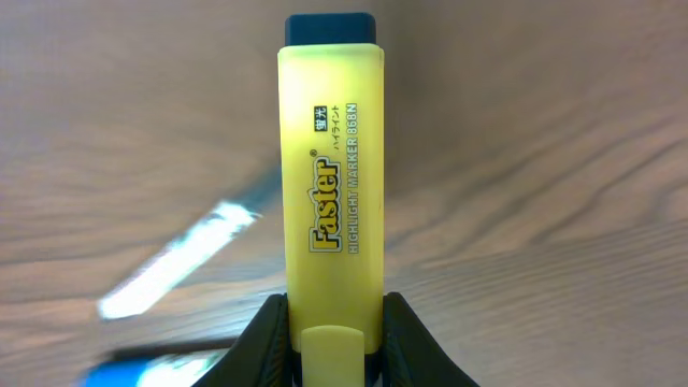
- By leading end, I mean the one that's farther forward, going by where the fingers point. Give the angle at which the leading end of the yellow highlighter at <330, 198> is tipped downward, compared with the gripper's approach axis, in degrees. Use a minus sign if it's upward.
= -67
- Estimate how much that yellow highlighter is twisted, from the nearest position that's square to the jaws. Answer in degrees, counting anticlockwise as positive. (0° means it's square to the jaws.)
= 3
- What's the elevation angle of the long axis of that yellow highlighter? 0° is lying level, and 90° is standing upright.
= 6 deg
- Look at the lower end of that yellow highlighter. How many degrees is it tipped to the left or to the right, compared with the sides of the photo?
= 2 deg right
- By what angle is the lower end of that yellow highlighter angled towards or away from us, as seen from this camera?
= 3 deg away
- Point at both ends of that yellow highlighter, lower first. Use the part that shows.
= <338, 386> and <322, 13>
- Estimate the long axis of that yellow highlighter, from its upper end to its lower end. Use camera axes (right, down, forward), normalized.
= x=0.04, y=1.00, z=0.03
